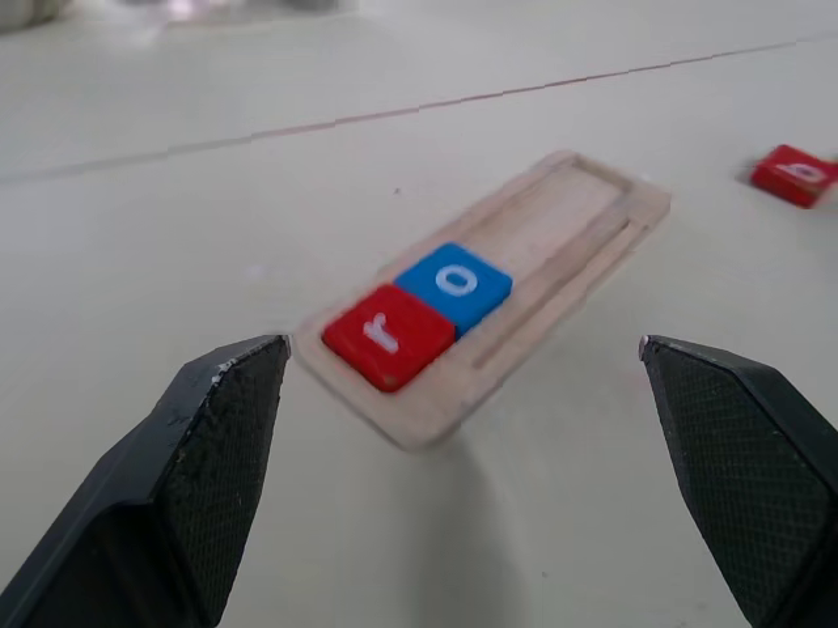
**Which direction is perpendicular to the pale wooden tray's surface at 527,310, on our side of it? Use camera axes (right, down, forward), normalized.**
[0.05, -0.67, -0.74]

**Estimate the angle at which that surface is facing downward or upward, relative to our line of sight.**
upward by 44°

